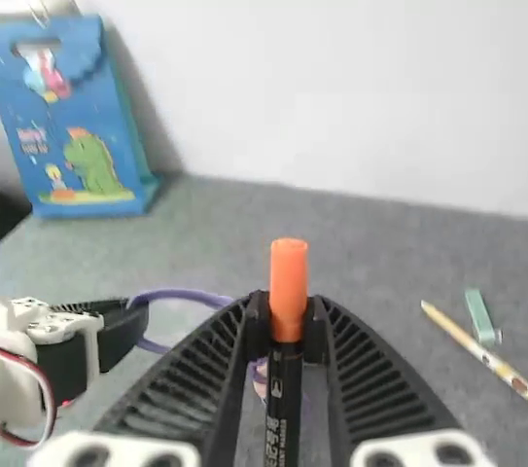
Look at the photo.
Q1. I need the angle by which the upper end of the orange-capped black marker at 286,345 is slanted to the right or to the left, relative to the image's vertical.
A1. 2 deg right

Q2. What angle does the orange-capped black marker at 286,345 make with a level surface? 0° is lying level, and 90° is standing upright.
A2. 50 deg

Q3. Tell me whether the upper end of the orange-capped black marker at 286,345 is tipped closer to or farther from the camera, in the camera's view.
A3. Closer

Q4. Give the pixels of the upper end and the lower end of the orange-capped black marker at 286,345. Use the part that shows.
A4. 291,238 and 281,466

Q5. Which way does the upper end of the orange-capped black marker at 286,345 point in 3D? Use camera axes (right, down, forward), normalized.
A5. [0.03, -0.99, -0.11]

